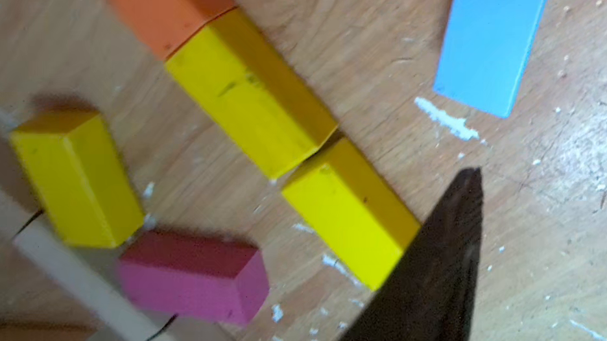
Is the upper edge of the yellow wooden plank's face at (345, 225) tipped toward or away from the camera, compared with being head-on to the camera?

toward the camera

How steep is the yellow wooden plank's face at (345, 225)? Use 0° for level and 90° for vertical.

2°

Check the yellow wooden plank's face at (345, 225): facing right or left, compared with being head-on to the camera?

left

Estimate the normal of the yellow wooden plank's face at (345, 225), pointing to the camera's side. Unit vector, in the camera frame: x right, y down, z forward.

[-0.52, 0.61, -0.60]

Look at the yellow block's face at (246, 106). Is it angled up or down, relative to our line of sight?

down

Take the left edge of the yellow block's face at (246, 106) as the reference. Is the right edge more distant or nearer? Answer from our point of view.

nearer

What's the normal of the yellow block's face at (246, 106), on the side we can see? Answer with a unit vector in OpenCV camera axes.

[-0.51, 0.61, -0.60]

